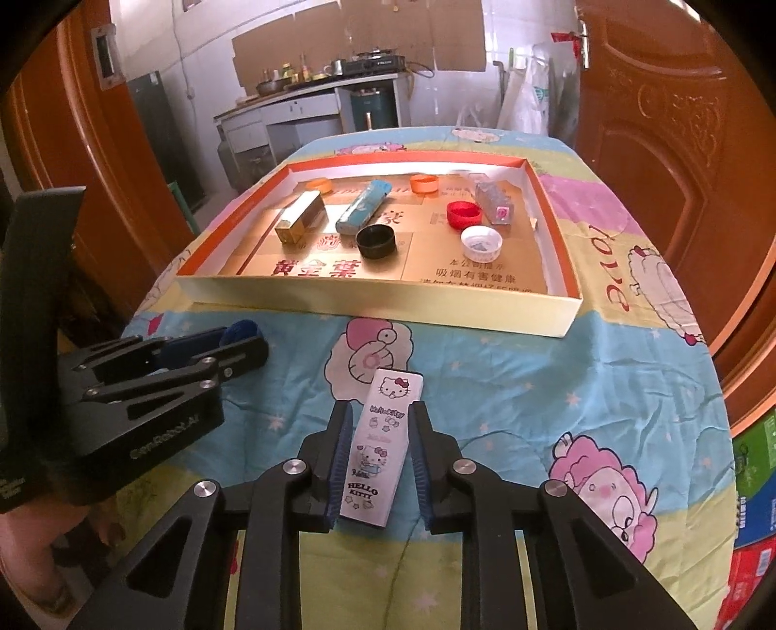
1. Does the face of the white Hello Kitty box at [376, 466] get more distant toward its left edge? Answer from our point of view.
yes
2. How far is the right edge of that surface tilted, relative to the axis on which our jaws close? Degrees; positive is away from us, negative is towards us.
-9
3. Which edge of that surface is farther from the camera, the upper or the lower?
the upper edge
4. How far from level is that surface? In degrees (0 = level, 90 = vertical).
5 degrees
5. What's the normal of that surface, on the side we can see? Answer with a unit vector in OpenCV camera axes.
[-0.15, -0.60, -0.79]
